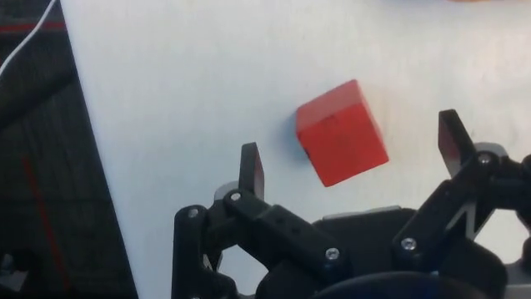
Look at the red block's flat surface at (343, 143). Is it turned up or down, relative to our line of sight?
down
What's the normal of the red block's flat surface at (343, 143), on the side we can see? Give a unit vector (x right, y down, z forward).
[-0.07, 0.43, -0.90]
